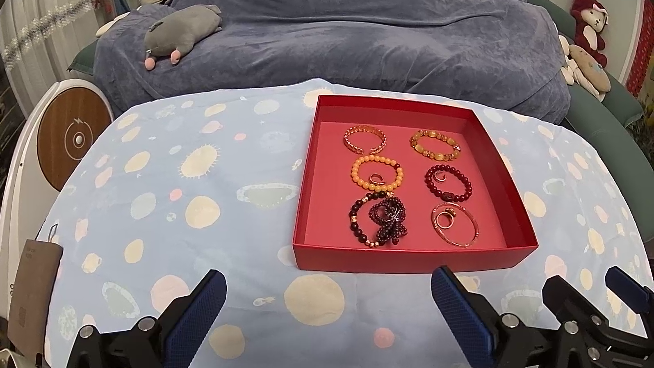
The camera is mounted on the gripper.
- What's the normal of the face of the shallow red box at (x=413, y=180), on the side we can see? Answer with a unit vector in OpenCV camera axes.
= [0.00, -0.66, -0.75]
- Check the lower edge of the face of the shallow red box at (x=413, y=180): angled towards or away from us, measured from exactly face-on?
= Towards.
